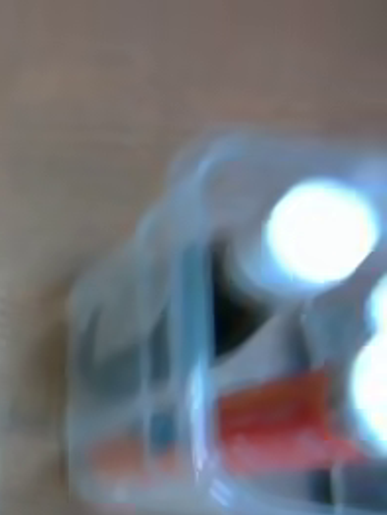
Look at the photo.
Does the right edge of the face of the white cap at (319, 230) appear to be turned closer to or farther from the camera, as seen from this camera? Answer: Farther.
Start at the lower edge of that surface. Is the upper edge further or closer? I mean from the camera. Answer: Further.
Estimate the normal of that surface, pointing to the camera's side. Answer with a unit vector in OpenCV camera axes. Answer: x=0.51, y=-0.33, z=-0.79
